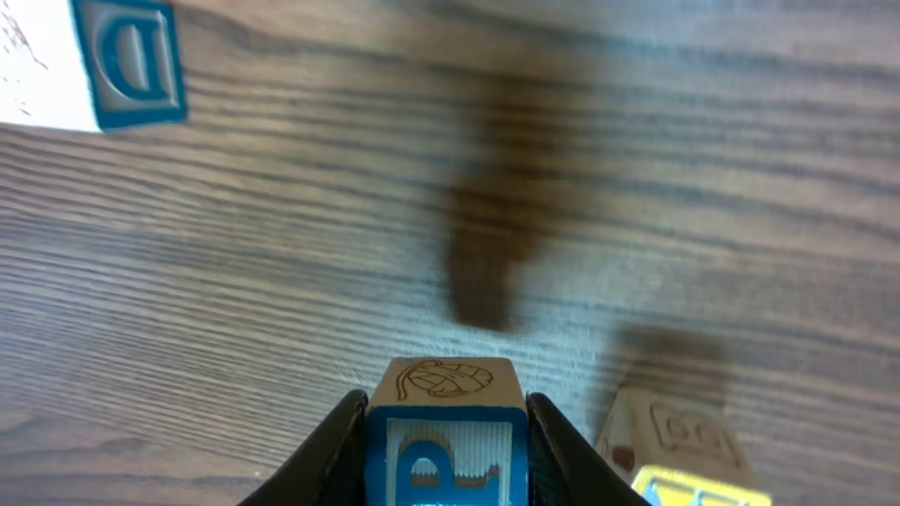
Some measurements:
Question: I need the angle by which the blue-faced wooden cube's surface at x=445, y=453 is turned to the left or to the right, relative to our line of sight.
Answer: 1° right

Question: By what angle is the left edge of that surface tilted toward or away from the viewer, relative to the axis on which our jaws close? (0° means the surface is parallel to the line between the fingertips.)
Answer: 2° toward

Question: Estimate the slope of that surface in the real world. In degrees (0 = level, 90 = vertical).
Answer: 22°

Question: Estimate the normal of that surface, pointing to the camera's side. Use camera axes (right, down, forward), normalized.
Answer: x=0.03, y=0.05, z=-1.00

